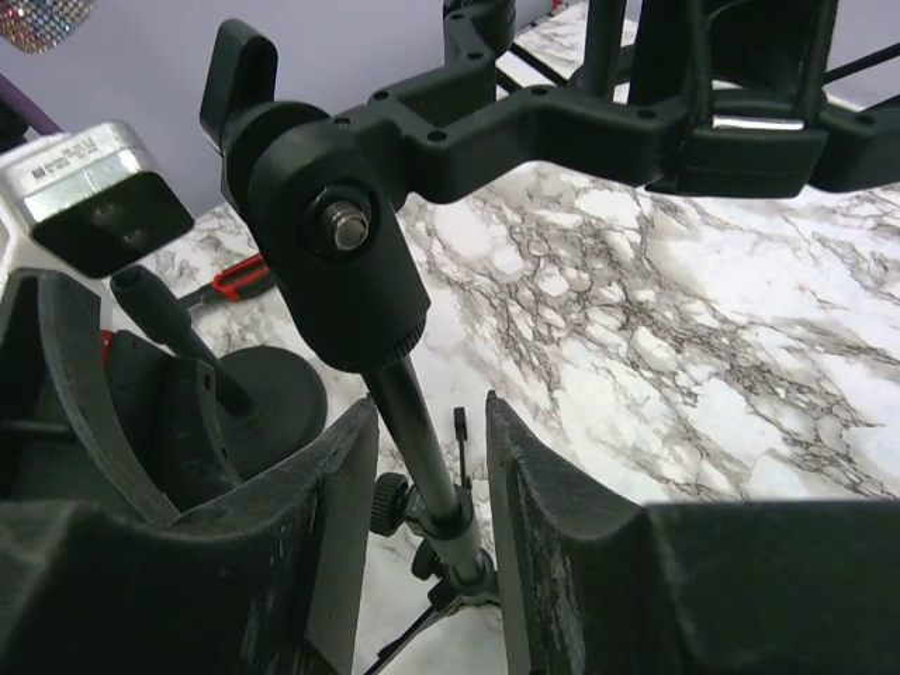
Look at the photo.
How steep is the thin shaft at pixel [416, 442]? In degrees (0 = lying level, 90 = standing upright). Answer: 89 degrees
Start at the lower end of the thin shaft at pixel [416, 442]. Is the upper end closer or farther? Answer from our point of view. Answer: closer
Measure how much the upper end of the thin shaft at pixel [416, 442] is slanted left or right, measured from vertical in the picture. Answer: left by 21 degrees
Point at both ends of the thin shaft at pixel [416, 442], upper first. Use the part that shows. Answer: [387, 365] and [447, 522]
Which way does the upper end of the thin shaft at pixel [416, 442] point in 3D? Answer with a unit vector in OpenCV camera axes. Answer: (-0.11, -0.57, -0.82)
